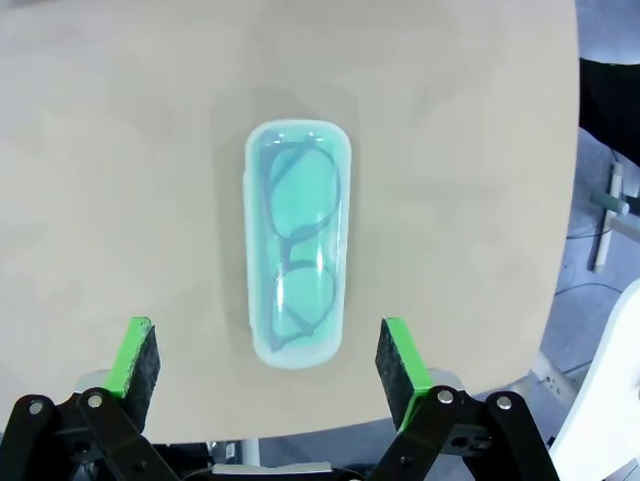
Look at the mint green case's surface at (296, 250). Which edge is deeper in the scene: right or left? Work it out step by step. Normal (right, down, forward): x=0.22, y=0.29, z=-0.93
Result: the right edge
